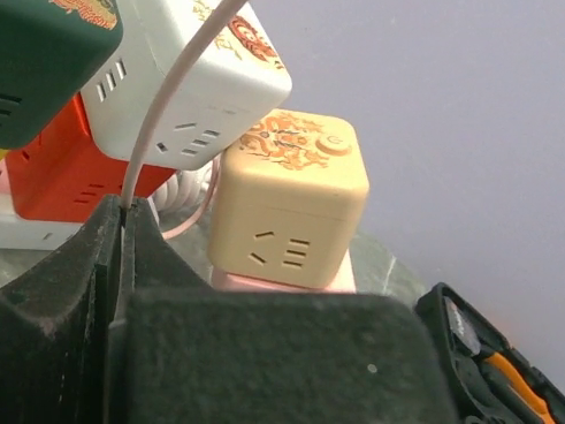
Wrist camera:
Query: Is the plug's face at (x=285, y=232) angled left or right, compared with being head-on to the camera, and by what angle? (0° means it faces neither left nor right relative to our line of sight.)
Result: Right by 2°.
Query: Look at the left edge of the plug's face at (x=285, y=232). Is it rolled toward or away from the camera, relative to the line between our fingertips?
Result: Away.
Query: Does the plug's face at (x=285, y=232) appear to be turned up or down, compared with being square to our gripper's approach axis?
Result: Up.
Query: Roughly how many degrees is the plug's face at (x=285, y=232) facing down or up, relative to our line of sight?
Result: Down by 42°.
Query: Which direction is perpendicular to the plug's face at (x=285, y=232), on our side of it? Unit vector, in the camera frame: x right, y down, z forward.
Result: x=0.03, y=0.64, z=-0.77
